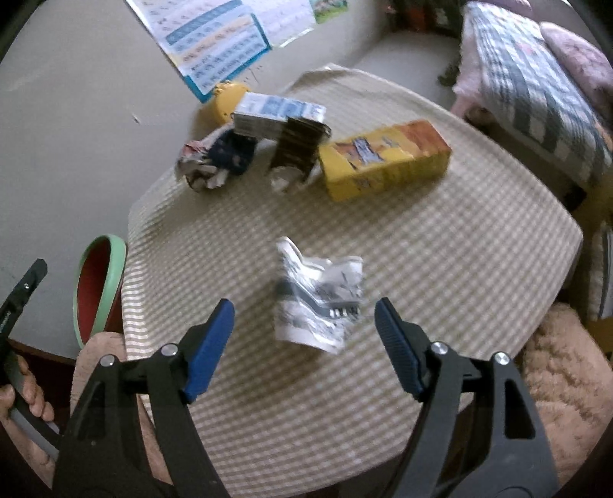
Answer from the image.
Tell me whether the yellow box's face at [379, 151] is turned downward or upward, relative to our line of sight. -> Up.
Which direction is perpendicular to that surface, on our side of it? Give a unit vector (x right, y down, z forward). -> x=-0.29, y=-0.39, z=-0.87
